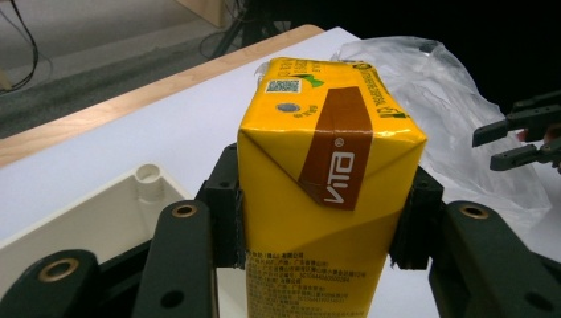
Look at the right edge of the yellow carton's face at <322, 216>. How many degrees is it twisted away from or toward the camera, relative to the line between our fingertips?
3 degrees toward the camera
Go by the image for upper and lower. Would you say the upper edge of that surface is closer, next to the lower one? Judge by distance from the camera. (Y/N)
Y
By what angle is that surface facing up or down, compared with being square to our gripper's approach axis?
10 degrees down
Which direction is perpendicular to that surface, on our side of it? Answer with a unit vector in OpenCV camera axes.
x=-0.05, y=0.46, z=-0.89
